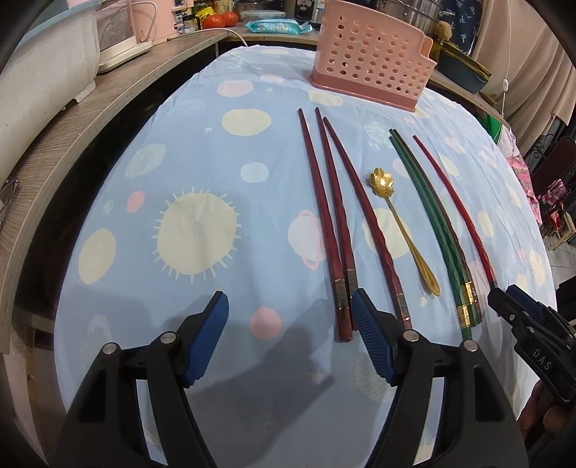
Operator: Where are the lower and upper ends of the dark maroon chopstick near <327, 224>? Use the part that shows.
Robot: <347, 341> and <299, 109>
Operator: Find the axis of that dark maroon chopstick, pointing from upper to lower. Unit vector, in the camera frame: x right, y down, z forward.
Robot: (0.09, 0.88, -0.47)
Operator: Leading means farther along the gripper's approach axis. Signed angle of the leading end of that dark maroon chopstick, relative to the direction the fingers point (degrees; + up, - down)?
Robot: 46
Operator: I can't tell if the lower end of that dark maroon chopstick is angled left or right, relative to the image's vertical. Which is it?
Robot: Right.
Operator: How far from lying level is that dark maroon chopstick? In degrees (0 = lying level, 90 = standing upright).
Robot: 1 degree.
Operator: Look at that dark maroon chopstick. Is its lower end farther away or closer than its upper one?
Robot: Closer.
